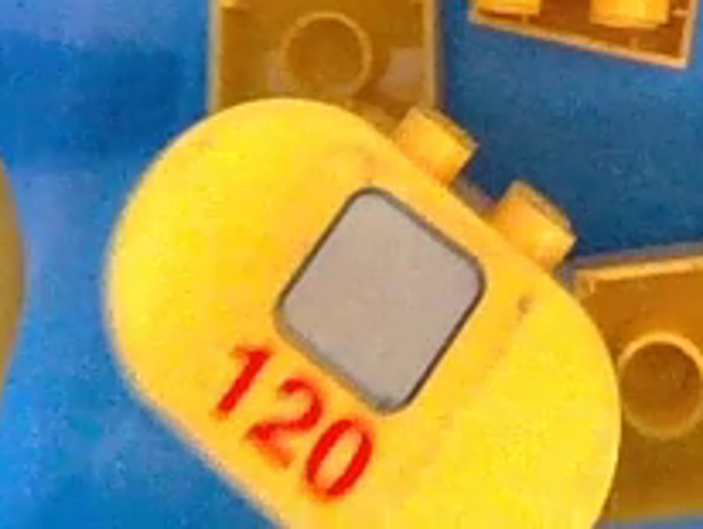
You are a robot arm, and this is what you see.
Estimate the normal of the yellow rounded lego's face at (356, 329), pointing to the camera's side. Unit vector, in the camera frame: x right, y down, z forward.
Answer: (-0.16, 0.12, -0.98)
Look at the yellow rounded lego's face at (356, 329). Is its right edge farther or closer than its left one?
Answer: closer
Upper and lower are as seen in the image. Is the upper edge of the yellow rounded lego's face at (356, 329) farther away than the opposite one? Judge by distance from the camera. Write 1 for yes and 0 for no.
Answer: 0
